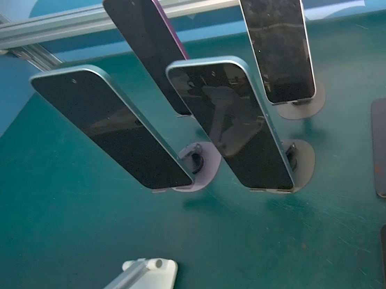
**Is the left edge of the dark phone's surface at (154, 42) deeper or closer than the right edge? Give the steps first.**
Normal (right, down, forward): (-0.44, 0.67, -0.60)
Result: deeper

